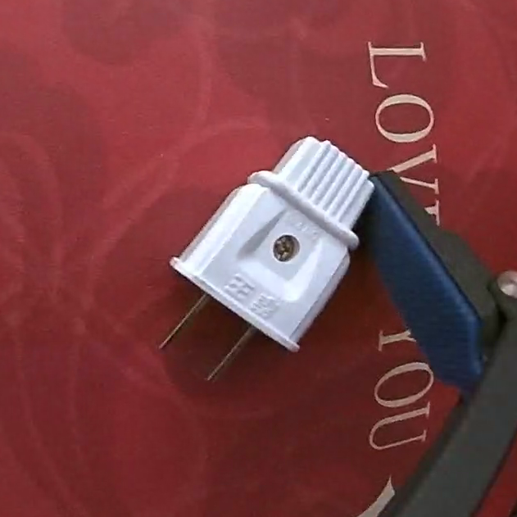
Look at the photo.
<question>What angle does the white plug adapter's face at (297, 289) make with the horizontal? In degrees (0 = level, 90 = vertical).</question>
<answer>5 degrees</answer>
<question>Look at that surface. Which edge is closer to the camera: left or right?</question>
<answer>left</answer>
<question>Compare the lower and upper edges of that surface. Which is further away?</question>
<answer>lower</answer>
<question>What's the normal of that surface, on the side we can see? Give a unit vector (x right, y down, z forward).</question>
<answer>(0.31, 0.09, -0.95)</answer>
